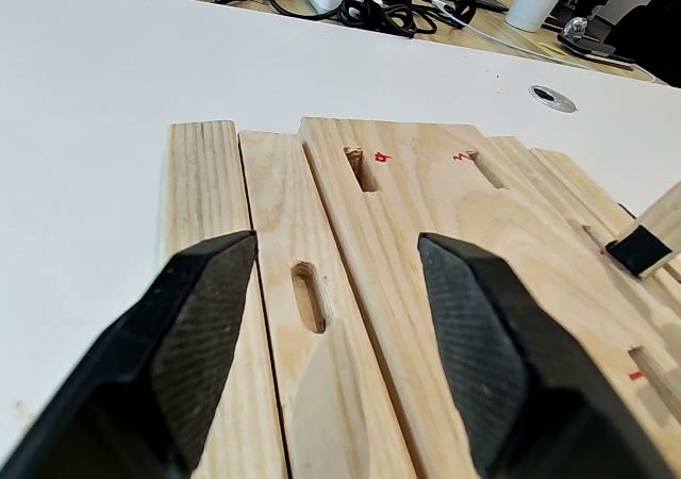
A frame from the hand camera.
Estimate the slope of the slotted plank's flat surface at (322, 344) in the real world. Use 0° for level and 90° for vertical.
4 deg.
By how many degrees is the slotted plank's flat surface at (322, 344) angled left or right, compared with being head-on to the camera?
Right by 8 deg.
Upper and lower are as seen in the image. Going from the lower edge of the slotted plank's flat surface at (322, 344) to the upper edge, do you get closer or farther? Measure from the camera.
Farther.
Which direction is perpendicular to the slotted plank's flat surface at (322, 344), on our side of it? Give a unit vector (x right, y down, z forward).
[0.17, -0.61, -0.77]
